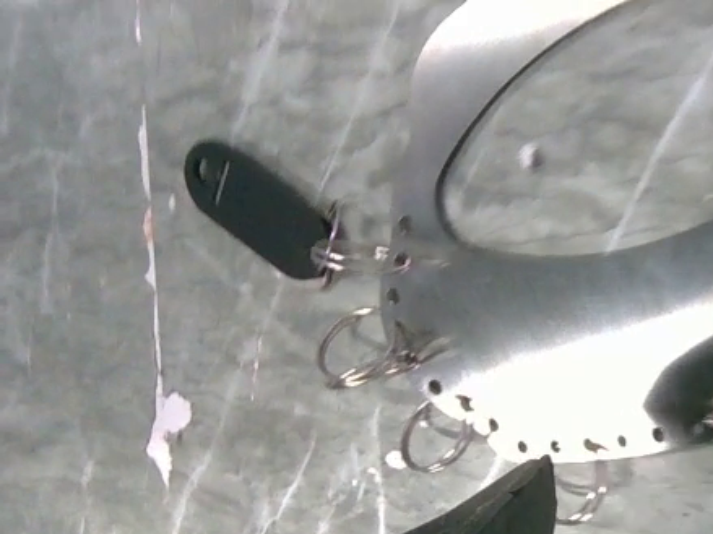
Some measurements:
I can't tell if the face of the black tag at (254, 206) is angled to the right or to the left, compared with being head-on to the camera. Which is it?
left
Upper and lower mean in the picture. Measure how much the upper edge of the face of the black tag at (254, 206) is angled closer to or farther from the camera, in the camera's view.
closer by 6 degrees
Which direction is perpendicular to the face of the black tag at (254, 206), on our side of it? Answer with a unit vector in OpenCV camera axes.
[-0.63, 0.13, -0.77]
